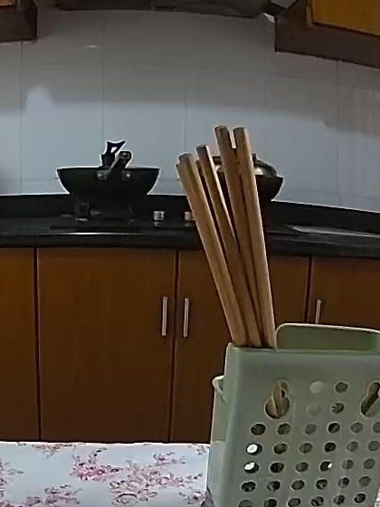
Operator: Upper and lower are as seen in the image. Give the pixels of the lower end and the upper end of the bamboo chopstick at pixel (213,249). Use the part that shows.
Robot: (241,346) and (182,154)
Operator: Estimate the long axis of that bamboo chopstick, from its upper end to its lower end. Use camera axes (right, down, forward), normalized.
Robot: (0.28, 0.87, 0.40)
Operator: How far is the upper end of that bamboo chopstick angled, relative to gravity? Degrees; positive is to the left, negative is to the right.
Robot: 19
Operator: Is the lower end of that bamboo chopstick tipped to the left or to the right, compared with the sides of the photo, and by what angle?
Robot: 17° right
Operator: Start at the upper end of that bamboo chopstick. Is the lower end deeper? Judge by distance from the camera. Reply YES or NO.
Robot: YES
